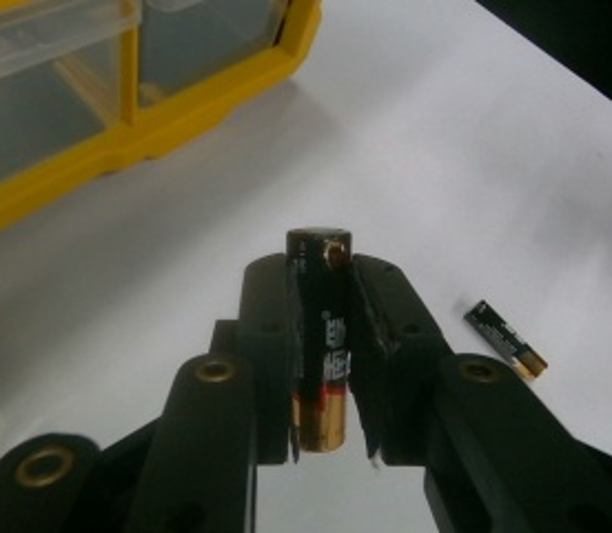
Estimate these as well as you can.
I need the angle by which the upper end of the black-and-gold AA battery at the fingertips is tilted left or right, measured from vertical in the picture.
Left by 1°
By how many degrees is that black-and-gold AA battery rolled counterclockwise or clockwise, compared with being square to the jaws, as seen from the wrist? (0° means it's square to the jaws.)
Counterclockwise by 2°
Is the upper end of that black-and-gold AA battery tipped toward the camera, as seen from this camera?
Yes
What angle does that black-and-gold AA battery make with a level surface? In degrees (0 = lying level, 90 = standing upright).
36°
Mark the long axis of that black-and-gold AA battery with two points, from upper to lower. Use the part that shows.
<321, 229> and <324, 450>
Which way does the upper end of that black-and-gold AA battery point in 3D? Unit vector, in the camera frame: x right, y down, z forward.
[-0.02, -0.98, -0.18]
